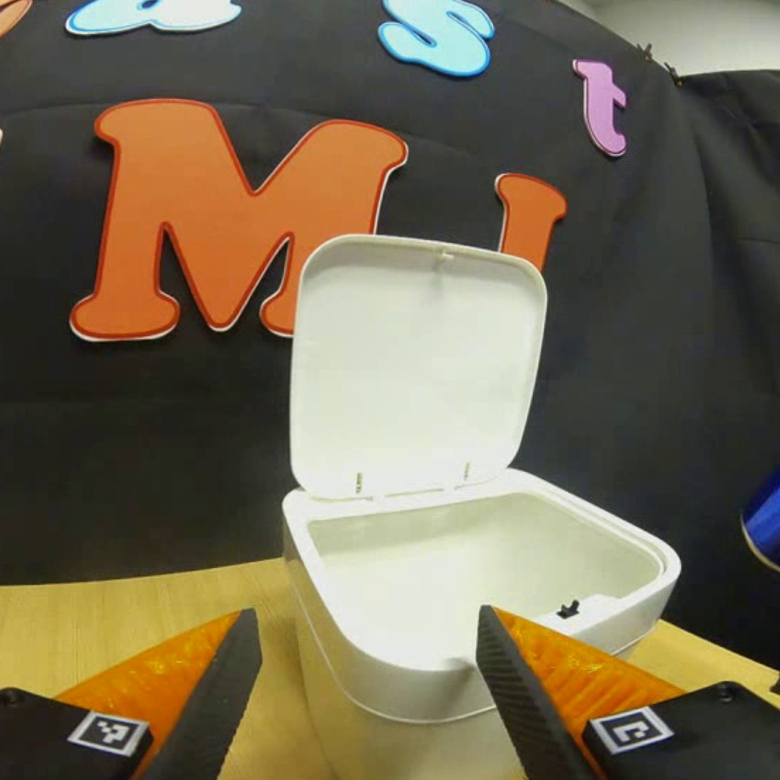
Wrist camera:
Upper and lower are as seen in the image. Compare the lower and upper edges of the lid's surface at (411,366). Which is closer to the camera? the upper edge
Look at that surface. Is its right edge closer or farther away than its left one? farther away
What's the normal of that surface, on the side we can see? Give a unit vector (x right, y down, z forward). x=0.39, y=0.26, z=-0.88
